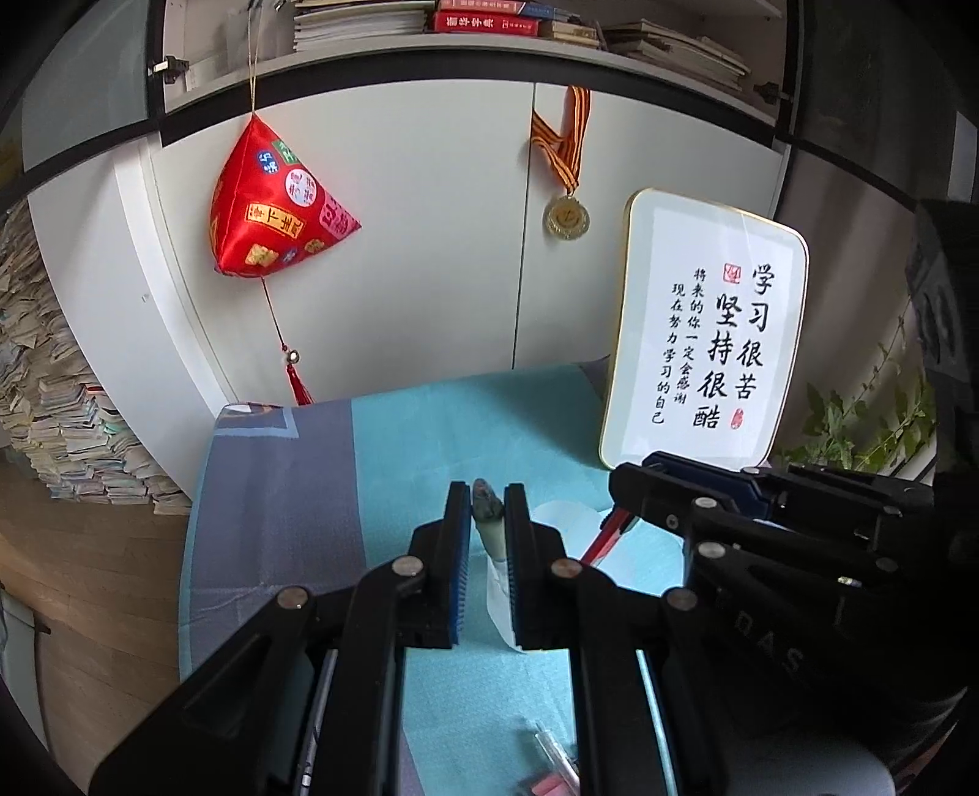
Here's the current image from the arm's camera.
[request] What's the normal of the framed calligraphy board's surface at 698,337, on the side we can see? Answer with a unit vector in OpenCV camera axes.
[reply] [-0.05, 0.34, -0.94]
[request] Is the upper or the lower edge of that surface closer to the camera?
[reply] The upper edge
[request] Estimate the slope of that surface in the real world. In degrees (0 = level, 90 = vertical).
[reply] 65 deg
